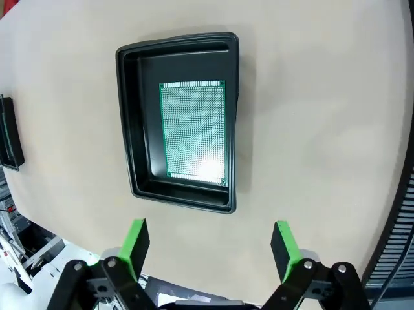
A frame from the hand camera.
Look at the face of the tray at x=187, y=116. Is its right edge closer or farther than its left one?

Closer.

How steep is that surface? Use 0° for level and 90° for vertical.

1°.

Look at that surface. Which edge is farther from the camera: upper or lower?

Lower.

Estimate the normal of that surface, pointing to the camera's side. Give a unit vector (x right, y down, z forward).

x=-0.31, y=0.33, z=-0.89

